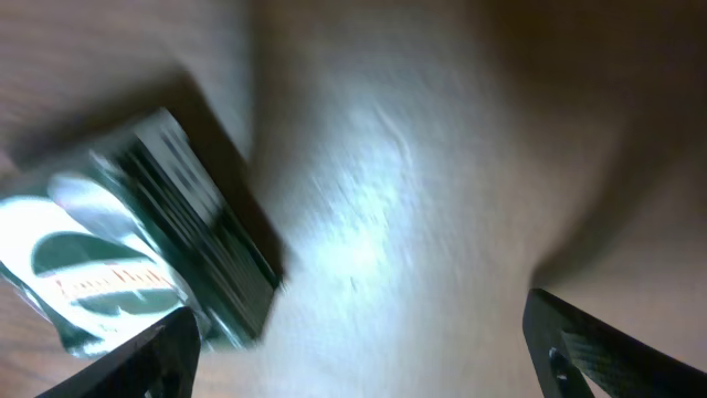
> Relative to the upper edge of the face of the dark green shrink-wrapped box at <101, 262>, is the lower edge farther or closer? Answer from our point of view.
farther
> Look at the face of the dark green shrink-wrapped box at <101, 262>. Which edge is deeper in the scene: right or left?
left
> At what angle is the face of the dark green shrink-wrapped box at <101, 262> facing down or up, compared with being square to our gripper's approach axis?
down by 8°
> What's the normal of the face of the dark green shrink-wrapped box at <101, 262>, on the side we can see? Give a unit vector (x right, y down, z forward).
(-0.15, 0.54, -0.83)
